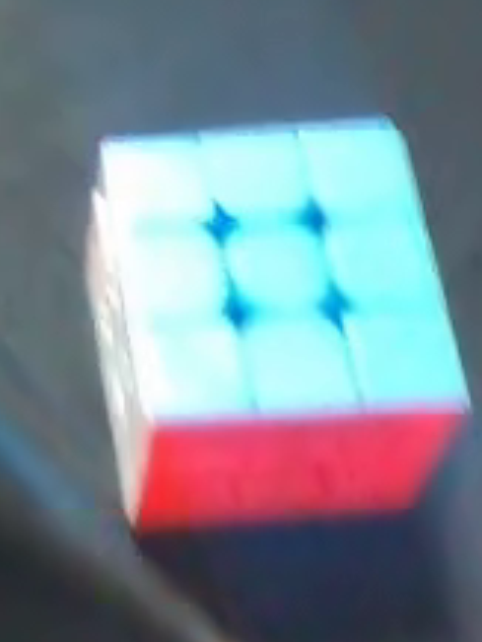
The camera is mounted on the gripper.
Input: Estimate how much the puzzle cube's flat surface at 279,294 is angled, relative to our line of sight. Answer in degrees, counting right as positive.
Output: 10
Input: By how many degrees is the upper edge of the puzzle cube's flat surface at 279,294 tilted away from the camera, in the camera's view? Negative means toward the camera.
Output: 23
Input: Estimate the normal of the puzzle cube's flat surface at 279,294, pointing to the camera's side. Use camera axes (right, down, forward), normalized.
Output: x=0.14, y=-0.36, z=-0.92
